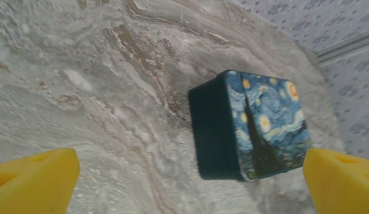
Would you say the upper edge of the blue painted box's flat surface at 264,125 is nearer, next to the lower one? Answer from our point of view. no
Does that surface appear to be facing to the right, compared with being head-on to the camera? yes
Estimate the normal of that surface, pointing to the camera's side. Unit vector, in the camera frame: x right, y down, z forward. x=0.59, y=-0.24, z=-0.77
